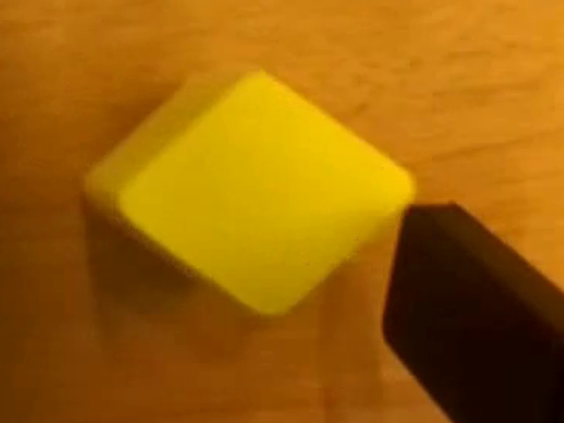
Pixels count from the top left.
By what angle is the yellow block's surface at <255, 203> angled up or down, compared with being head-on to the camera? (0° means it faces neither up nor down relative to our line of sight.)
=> 1° up
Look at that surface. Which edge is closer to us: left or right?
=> left
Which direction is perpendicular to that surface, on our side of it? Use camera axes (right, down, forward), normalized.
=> x=0.27, y=0.00, z=-0.96
